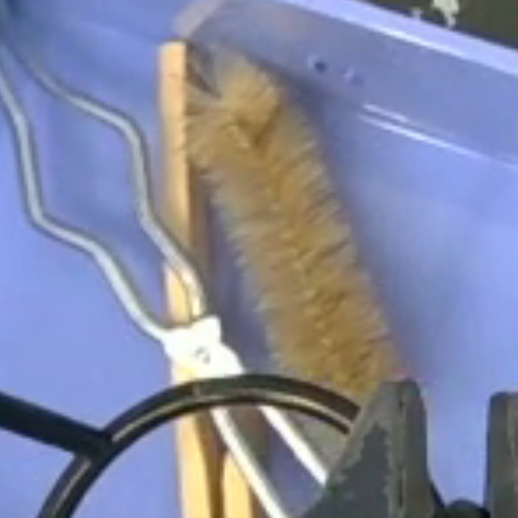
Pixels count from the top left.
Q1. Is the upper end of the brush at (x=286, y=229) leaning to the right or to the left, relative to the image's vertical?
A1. To the left.

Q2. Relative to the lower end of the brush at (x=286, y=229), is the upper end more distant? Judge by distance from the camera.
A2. Yep.

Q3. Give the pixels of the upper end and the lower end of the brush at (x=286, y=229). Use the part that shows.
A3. (x=212, y=52) and (x=359, y=403)

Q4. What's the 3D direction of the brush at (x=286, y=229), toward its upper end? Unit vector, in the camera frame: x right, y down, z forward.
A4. (-0.37, -0.90, 0.22)

